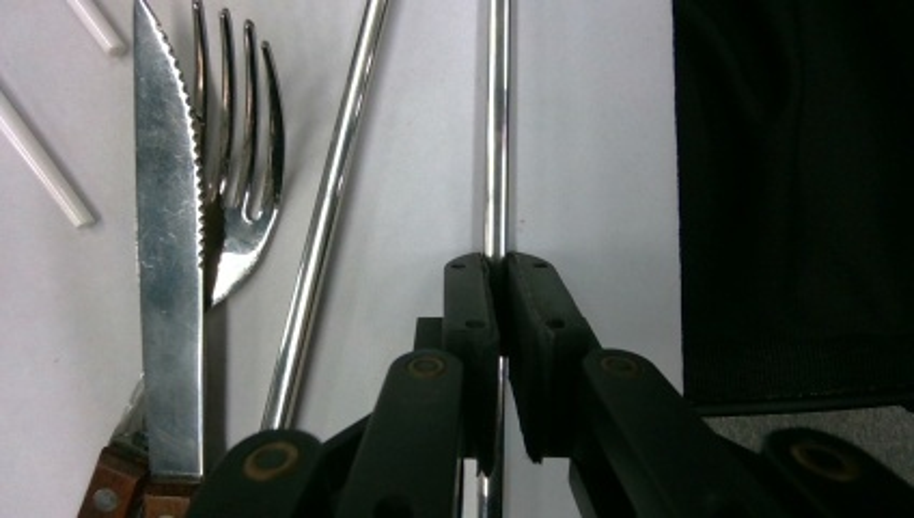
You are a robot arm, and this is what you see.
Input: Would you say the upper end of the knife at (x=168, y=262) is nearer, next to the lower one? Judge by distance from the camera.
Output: Yep.
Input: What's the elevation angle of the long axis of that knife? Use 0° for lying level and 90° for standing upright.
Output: 1 degree.
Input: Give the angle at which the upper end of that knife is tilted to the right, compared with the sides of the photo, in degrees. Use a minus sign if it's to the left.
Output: -3
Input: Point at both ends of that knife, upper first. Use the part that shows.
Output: (x=158, y=4) and (x=181, y=515)
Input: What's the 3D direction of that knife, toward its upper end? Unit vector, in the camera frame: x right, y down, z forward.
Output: x=0.07, y=-0.98, z=-0.18
